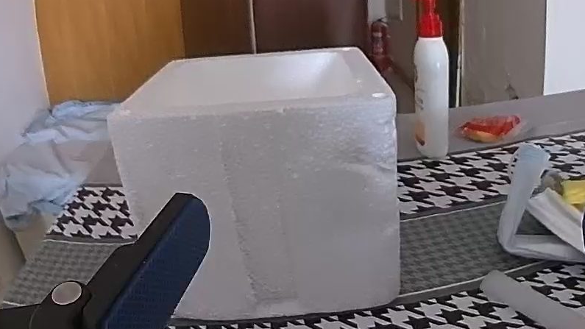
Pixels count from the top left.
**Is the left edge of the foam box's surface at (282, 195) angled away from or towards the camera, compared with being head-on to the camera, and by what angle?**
1° away from the camera.

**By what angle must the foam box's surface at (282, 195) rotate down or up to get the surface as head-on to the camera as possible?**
Turn it 29° up.

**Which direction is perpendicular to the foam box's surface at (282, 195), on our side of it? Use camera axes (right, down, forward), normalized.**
[0.00, 0.43, -0.90]

